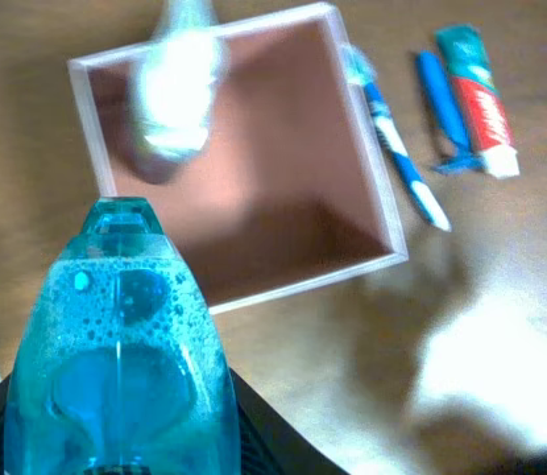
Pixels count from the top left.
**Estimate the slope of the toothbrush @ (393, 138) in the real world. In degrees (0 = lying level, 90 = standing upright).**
1°.

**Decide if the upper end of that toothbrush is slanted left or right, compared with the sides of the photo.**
Left.

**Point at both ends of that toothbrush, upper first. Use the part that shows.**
(346, 44) and (440, 234)

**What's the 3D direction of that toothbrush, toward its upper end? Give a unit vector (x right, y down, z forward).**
(-0.41, -0.90, -0.11)

